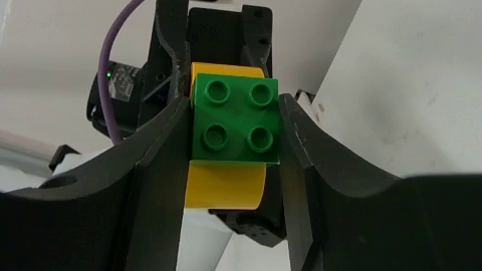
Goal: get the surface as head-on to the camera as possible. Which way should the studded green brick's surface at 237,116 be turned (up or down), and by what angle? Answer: turn it down by 11 degrees
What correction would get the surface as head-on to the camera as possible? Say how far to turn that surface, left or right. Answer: turn it left by 7 degrees
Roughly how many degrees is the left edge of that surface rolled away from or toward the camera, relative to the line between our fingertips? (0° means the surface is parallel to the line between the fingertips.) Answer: toward the camera by 10 degrees
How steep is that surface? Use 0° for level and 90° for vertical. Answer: 83 degrees
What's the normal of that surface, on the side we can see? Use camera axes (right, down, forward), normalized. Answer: x=0.13, y=-0.14, z=-0.98
